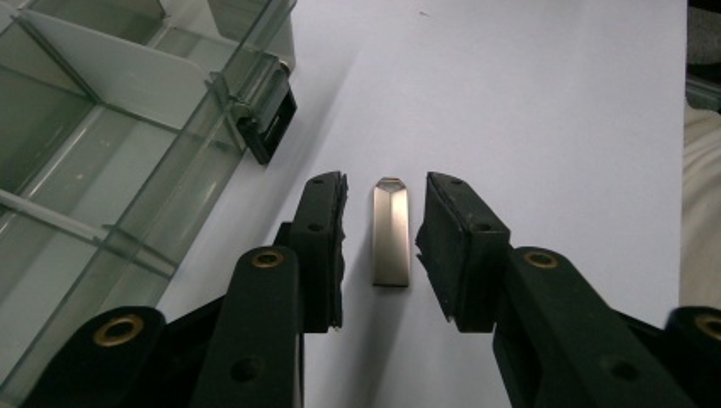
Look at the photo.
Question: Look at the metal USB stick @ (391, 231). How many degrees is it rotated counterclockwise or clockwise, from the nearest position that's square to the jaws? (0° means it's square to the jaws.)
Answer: Clockwise by 4 degrees

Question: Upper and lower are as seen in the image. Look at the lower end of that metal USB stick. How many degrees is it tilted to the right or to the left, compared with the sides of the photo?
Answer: To the left by 1 degree

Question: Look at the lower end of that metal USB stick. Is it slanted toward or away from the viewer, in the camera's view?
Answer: Toward the viewer

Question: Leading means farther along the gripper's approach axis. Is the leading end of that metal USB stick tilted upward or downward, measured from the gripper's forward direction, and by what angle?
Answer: Upward by 46 degrees

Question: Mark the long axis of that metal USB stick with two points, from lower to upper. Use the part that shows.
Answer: (390, 286) and (391, 177)

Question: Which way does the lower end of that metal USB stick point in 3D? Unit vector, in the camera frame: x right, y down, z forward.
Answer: x=-0.05, y=0.89, z=-0.45

